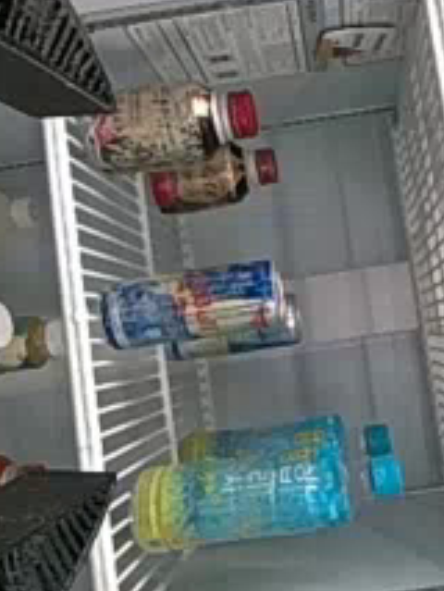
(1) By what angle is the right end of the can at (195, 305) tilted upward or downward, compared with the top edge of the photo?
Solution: upward by 9 degrees
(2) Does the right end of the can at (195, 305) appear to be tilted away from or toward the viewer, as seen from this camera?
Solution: toward the viewer
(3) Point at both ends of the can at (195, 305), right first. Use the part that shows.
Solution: (283, 291) and (102, 320)
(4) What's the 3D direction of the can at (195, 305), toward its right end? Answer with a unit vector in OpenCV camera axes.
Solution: (0.98, -0.16, -0.14)
